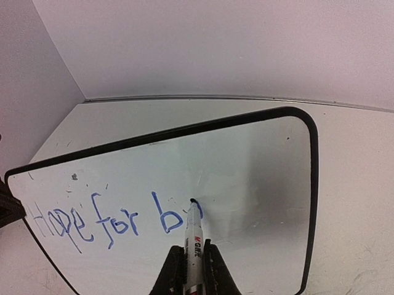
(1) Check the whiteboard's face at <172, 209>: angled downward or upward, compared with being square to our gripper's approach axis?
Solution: Up
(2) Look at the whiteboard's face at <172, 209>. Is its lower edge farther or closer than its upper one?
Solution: Farther
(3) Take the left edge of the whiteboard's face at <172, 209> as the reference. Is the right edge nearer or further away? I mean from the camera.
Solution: Nearer
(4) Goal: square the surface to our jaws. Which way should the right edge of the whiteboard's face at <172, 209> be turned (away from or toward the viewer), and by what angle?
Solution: Turn it away from the viewer by 7 degrees
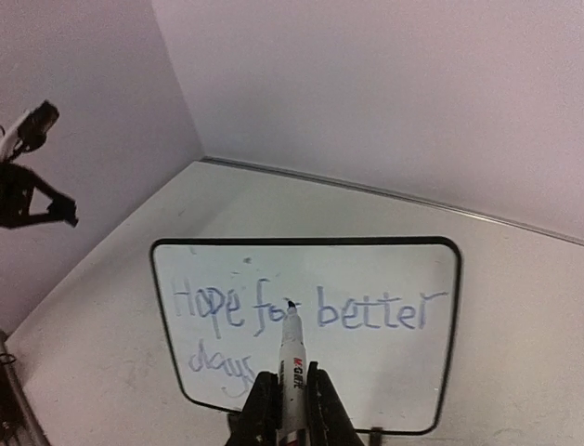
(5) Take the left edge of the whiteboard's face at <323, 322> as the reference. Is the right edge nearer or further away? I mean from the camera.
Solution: Nearer
